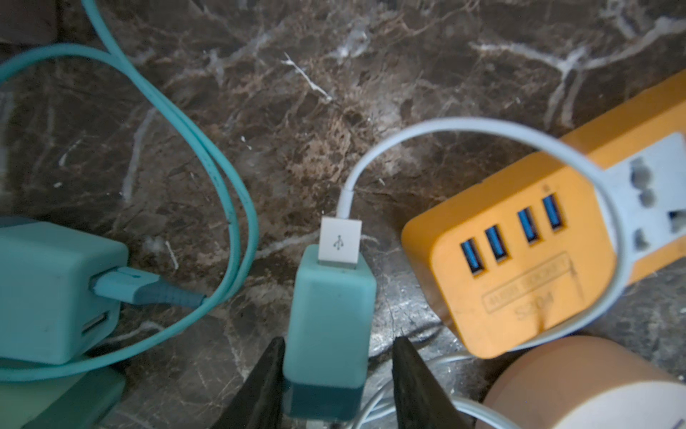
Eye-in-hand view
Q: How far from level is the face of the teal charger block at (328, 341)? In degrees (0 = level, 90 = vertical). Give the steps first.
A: Normal (right, down, forward): (0.05, 0.02, -1.00)
Up: (0.06, 0.12, -0.99)
Result: 6 degrees
